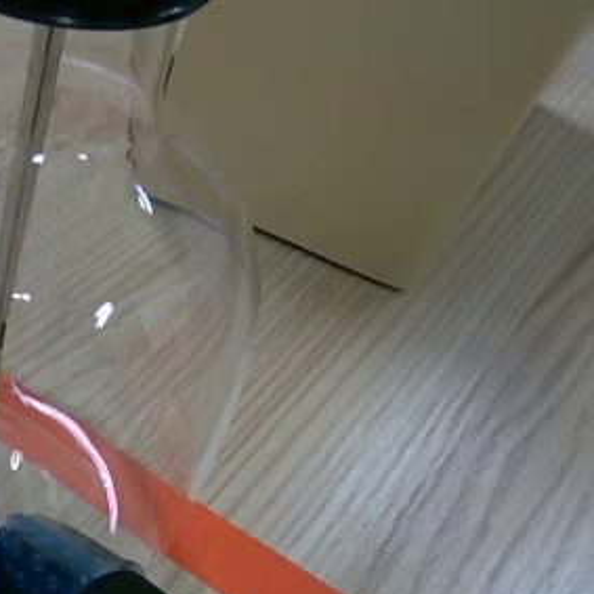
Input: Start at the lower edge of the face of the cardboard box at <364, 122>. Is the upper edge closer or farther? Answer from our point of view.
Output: Closer.
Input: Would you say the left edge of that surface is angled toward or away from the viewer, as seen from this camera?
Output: Away.
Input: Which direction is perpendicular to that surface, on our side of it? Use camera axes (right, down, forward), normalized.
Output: x=-0.31, y=0.45, z=-0.84
